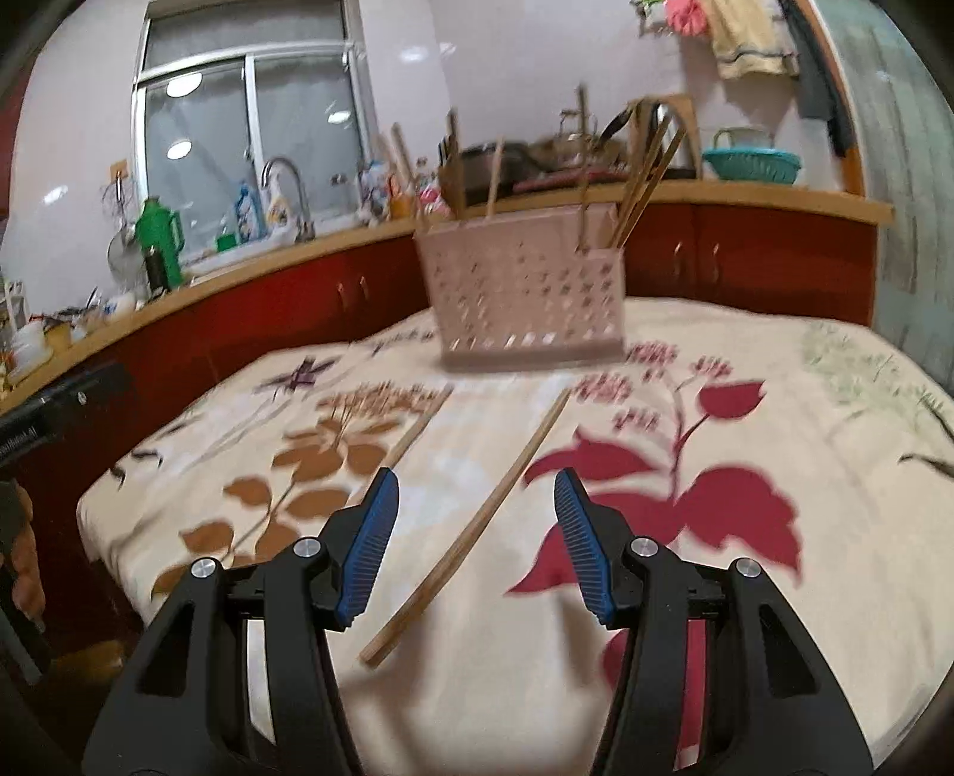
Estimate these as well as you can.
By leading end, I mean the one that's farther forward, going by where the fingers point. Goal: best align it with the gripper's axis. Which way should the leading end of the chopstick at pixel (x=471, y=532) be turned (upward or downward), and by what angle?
Turn it downward by 15 degrees

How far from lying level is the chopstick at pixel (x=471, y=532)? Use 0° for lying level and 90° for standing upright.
1 degree

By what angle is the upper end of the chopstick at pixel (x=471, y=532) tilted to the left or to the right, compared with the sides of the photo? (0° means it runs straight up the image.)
To the right by 37 degrees

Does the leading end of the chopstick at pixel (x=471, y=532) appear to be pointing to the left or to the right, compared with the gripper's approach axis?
To the right

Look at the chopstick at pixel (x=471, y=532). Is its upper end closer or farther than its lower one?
Farther

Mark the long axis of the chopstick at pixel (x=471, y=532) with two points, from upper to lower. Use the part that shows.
(x=569, y=389) and (x=365, y=664)

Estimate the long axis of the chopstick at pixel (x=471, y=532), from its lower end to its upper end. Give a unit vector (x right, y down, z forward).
(0.49, -0.44, 0.75)

